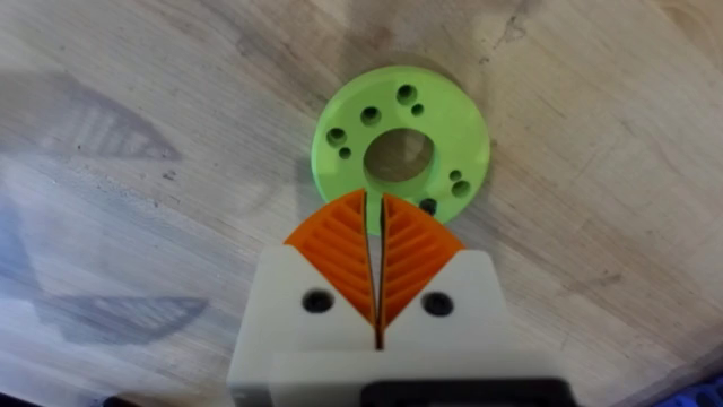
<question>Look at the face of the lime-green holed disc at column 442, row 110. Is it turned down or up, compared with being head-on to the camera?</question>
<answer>Down</answer>
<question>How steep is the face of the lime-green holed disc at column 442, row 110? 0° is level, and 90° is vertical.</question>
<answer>2°</answer>
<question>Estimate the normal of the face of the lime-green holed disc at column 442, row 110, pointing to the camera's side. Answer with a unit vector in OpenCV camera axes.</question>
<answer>x=0.05, y=0.49, z=-0.87</answer>
